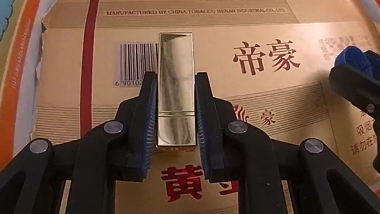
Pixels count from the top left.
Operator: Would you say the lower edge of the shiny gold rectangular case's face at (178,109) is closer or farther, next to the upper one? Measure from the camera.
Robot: closer
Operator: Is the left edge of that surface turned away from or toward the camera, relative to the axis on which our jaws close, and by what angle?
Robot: 2° toward
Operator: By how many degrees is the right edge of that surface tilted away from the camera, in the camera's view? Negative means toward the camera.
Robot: 3
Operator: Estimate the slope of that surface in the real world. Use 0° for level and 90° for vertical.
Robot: 8°
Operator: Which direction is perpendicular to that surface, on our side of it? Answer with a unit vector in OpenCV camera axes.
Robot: [0.10, -0.20, -0.98]
